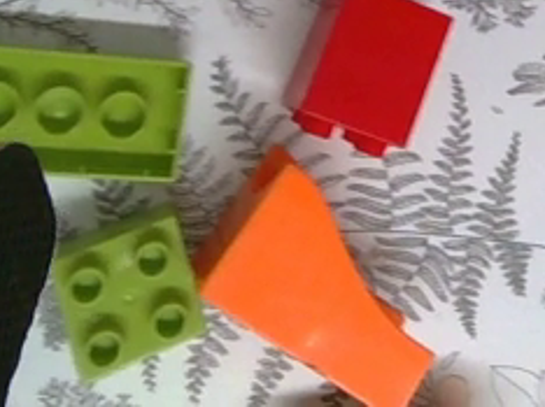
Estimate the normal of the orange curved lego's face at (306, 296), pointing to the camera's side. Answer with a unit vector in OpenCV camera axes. [0.12, 0.22, -0.97]
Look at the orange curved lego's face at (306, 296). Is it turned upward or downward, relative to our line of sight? Downward
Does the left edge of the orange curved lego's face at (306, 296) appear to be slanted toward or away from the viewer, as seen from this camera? Toward the viewer
